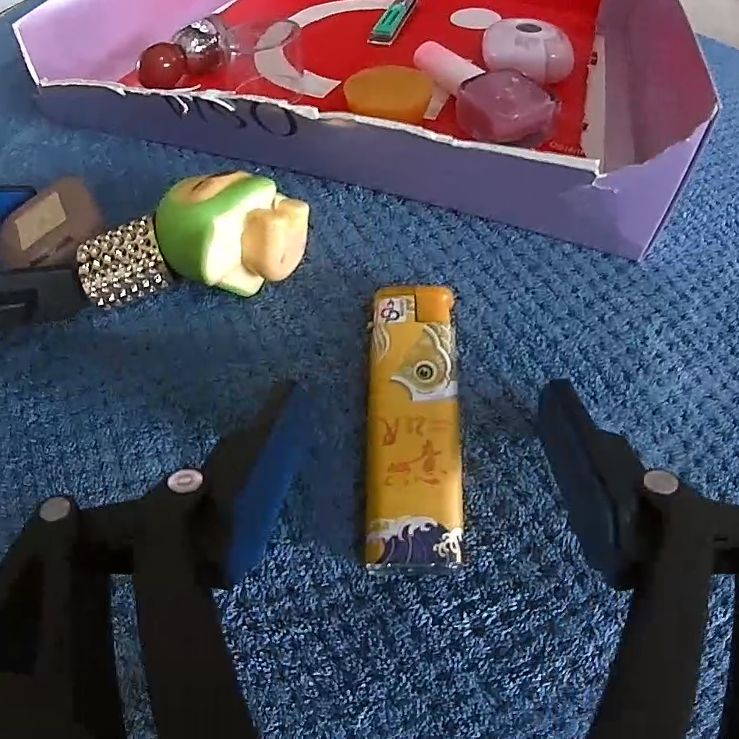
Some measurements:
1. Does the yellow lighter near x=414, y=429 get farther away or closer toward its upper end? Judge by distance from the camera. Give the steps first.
Ends: upper x=412, y=285; lower x=416, y=571
Axis, lower to upper (right, down, forward): (0.04, -0.90, 0.43)
Result: Farther away
